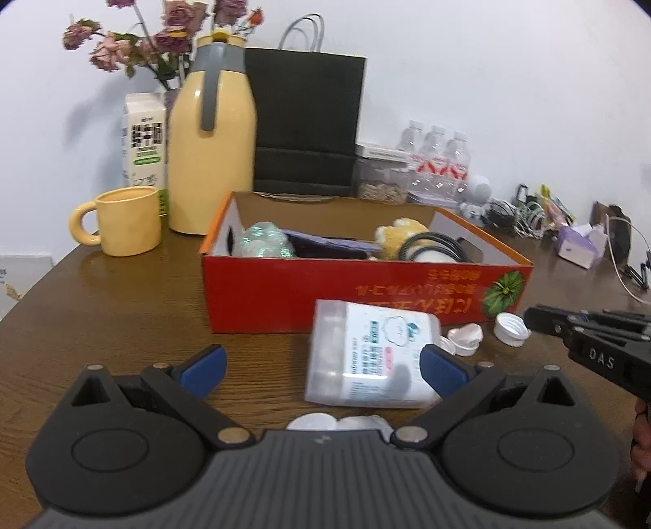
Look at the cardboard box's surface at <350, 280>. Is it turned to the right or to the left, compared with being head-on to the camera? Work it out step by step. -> Normal (right, down, forward): (0.19, 0.48, -0.86)
Result: Right.
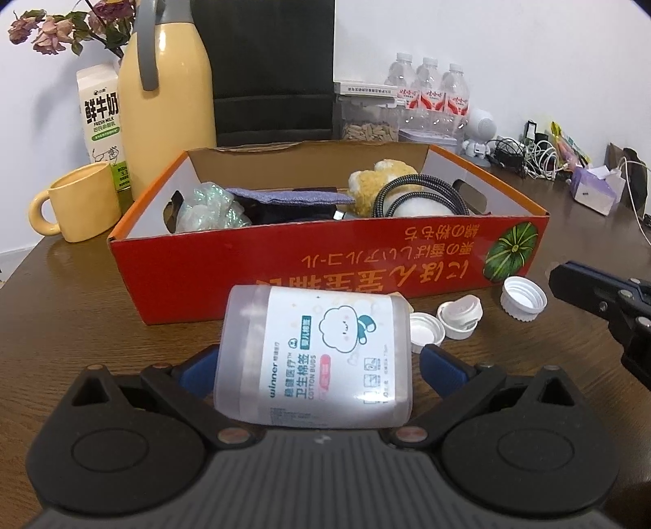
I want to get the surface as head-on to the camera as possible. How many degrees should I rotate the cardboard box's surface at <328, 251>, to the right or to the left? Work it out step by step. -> Normal (right, down, forward): (0.19, 0.61, -0.77)
Result: Turn it left by 14°.
